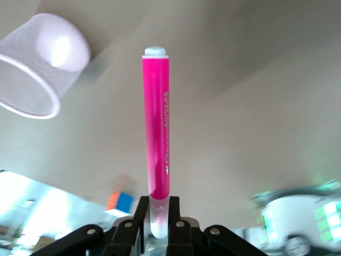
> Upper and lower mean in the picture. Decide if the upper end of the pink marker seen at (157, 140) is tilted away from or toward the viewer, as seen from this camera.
Toward
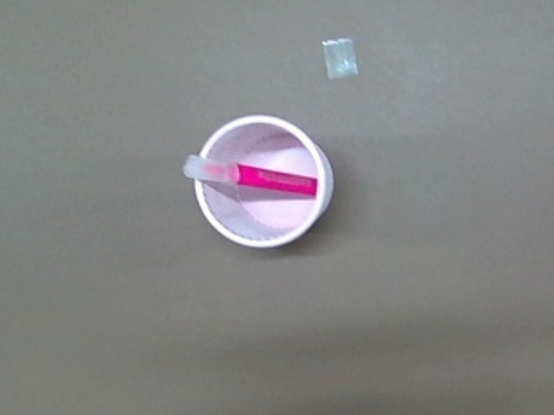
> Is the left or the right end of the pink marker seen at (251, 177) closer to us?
Left
